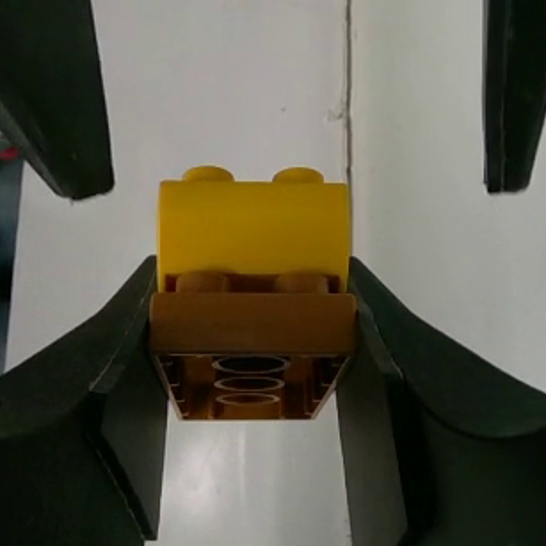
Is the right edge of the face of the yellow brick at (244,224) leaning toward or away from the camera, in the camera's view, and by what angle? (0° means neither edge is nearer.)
3 degrees toward
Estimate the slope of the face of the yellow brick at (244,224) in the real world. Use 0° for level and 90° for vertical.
51 degrees
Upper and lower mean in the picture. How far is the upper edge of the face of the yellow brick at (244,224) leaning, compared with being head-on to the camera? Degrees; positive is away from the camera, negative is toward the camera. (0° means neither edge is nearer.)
4
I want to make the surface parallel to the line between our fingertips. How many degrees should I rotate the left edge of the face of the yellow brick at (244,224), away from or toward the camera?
turn it 2 degrees toward the camera
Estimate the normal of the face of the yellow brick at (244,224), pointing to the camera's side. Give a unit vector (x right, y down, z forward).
[-0.02, 0.00, -1.00]
